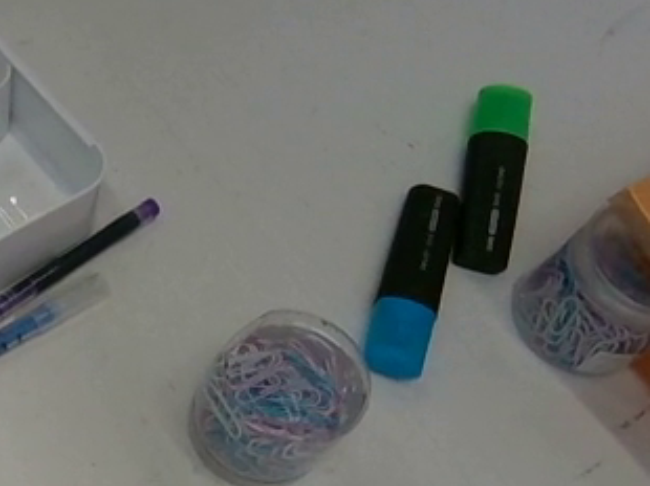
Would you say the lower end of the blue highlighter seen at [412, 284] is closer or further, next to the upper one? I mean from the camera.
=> Closer.
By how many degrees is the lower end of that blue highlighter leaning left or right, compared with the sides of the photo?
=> 14 degrees left.
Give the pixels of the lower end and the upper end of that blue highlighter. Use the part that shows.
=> [389, 377] and [436, 185]
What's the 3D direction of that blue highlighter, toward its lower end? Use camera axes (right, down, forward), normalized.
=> x=-0.19, y=0.72, z=-0.66
